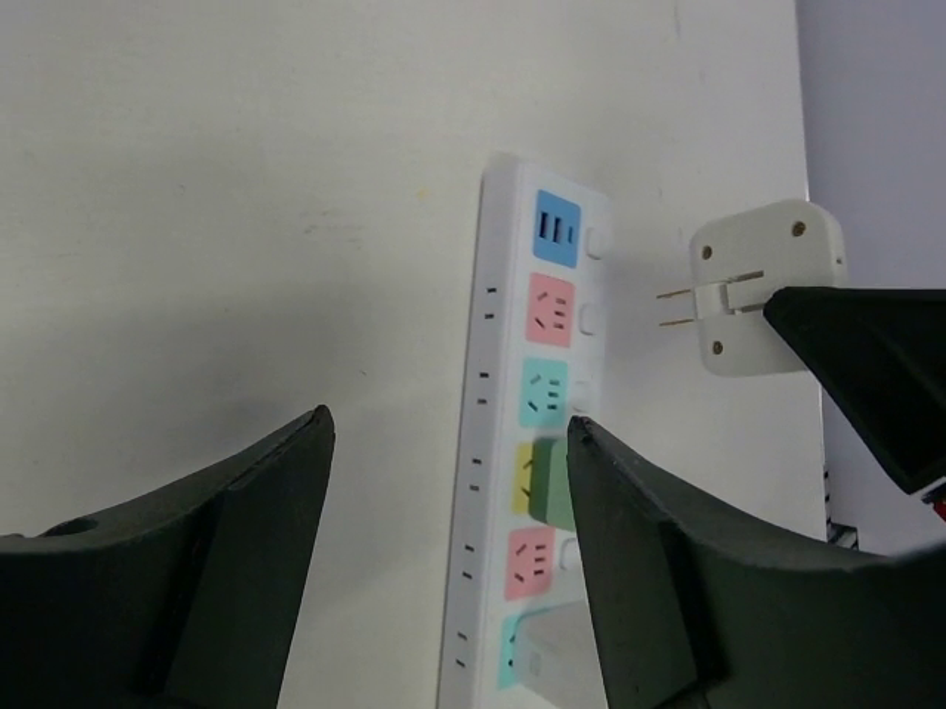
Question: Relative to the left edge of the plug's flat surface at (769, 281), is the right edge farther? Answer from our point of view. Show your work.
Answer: Normal (right, down, forward): x=-0.75, y=-0.04, z=-0.66
Result: No.

